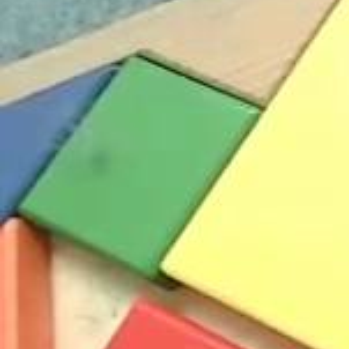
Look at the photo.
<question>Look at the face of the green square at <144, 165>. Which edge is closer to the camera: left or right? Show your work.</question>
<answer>Normal (right, down, forward): (-0.60, -0.39, -0.70)
Result: right</answer>
